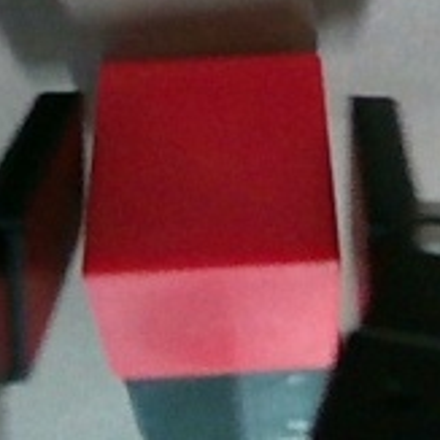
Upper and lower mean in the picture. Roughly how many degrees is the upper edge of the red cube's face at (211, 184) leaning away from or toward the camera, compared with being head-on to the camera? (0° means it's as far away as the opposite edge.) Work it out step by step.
Normal (right, down, forward): [-0.04, -0.47, -0.88]
Result: 30° away from the camera
